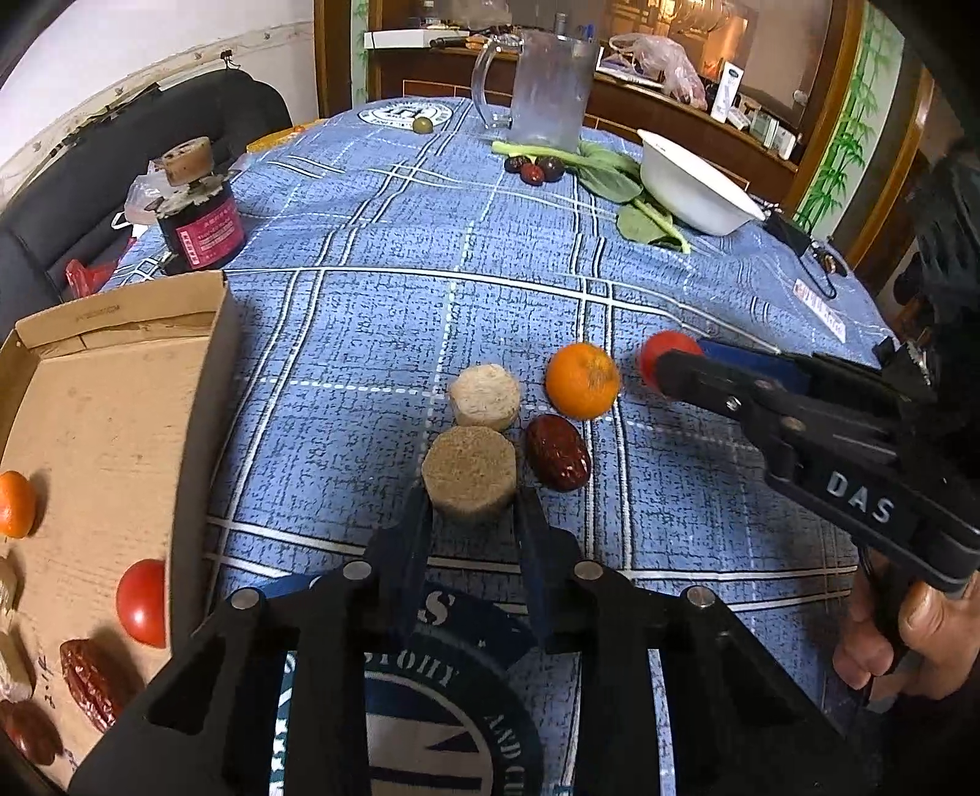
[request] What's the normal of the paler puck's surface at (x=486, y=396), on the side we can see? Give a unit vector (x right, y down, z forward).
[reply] [0.11, -0.53, -0.84]
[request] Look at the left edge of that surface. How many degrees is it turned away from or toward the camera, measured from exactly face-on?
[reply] Toward the camera by 7 deg.
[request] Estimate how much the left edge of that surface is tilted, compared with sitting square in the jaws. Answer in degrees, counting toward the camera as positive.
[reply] 3
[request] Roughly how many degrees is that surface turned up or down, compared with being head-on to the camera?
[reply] Up by 32 deg.
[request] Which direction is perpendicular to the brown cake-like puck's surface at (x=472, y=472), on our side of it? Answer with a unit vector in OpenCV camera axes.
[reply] [-0.03, -0.65, -0.76]
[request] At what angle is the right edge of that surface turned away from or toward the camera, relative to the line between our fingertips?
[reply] Toward the camera by 4 deg.
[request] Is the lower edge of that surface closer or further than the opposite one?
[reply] Closer.
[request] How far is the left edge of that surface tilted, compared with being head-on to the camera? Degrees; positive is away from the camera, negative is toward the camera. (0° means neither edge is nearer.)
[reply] 4
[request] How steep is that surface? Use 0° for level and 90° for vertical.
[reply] 12 deg.
